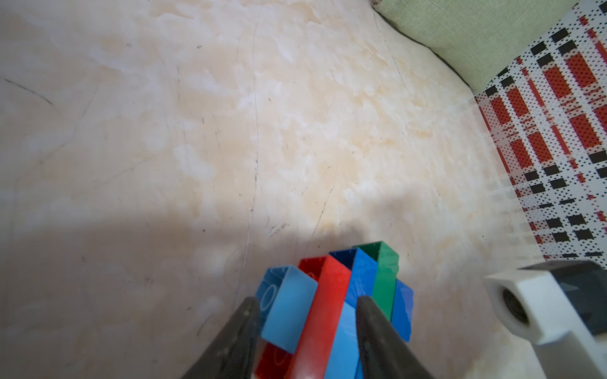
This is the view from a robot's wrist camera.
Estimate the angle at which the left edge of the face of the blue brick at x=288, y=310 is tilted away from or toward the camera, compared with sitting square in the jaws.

toward by 29°

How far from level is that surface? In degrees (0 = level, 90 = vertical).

3°

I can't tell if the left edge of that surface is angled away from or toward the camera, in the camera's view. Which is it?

toward

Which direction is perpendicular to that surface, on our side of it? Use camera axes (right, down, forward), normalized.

[0.47, -0.32, -0.82]

